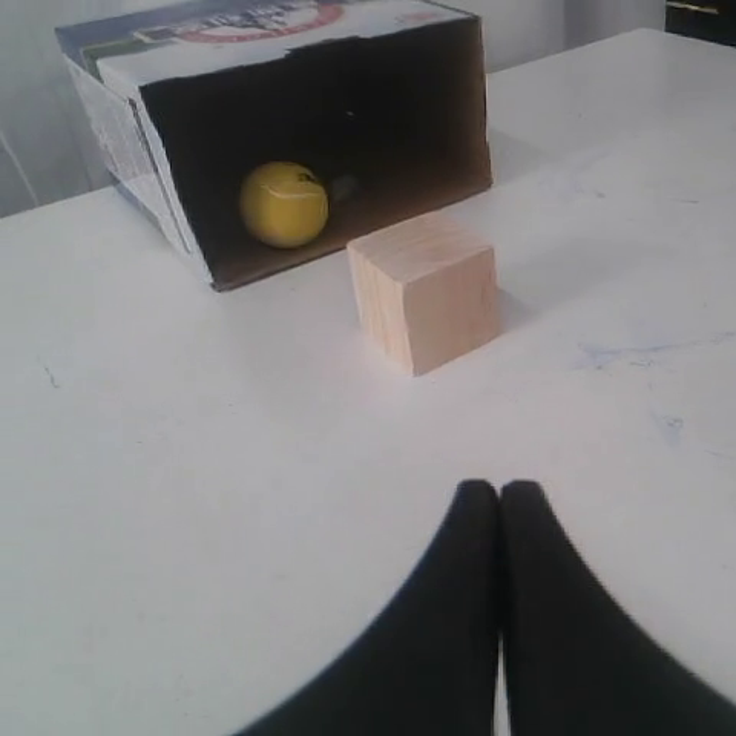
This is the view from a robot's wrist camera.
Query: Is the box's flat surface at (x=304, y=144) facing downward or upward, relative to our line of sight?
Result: Down
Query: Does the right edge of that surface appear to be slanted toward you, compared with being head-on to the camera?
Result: No
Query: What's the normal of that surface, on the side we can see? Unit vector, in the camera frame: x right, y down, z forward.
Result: (0.52, 0.44, -0.73)
